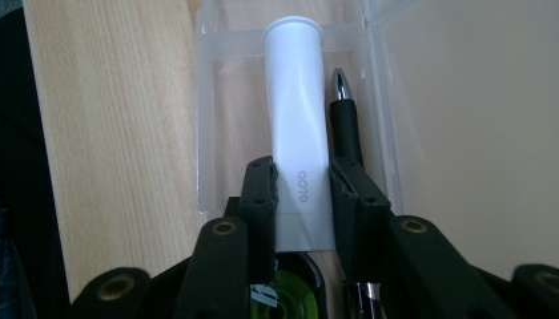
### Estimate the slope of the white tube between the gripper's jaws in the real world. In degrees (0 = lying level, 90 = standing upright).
0 deg

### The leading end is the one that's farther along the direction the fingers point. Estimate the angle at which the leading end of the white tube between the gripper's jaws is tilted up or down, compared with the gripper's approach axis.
up by 63 deg

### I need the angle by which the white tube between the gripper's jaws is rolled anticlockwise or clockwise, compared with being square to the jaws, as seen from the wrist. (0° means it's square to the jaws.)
anticlockwise by 3 deg

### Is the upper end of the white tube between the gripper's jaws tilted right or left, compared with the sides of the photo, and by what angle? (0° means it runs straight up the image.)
left by 3 deg

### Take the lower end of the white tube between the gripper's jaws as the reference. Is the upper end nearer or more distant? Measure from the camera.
more distant

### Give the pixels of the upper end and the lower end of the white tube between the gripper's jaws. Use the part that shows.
column 292, row 16 and column 305, row 250

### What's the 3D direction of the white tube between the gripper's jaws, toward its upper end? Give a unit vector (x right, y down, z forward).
x=-0.04, y=-0.98, z=0.18

